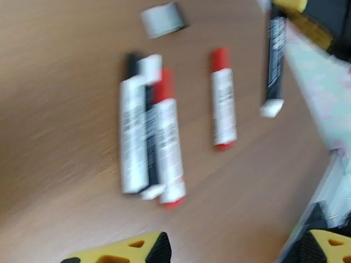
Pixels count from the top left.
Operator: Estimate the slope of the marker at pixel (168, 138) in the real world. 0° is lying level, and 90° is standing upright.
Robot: 0 degrees
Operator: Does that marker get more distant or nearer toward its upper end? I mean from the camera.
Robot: More distant
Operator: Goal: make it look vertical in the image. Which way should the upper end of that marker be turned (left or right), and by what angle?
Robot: Turn it right by 6 degrees
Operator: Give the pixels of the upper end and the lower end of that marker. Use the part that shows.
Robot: (163, 68) and (177, 208)
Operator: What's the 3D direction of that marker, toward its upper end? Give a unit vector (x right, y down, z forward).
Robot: [-0.09, -0.97, 0.24]
